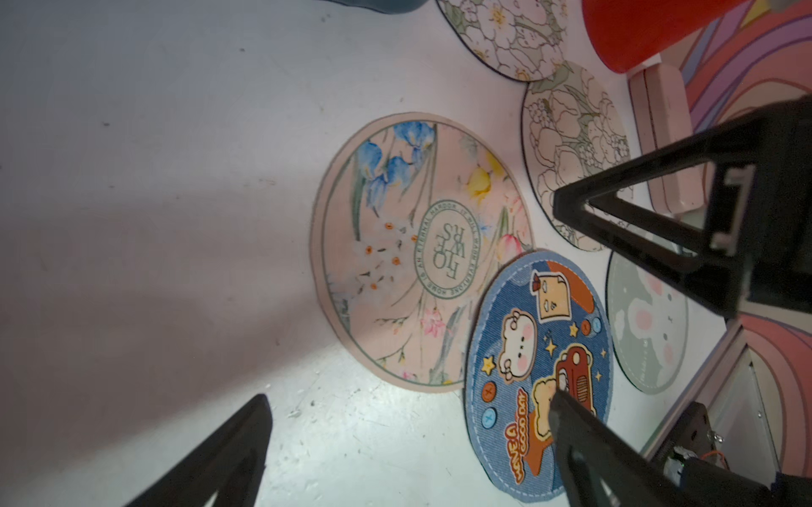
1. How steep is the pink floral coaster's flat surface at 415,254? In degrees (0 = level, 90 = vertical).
0 degrees
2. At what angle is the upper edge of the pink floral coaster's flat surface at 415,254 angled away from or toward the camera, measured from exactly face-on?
6 degrees away
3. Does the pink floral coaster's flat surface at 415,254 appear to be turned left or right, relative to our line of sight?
Right
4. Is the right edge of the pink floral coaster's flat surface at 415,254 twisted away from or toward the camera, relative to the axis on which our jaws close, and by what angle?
28 degrees away
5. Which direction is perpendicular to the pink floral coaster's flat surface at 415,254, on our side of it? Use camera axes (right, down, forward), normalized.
(0.46, -0.09, -0.88)
